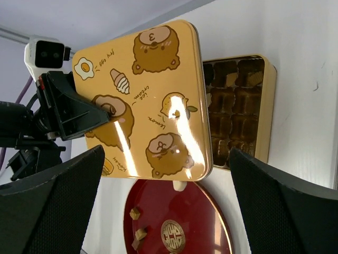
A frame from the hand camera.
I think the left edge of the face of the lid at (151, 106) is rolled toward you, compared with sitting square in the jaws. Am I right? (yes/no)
No
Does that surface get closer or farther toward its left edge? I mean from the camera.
Farther
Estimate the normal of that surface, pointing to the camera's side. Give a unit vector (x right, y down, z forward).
(-0.42, 0.14, -0.90)
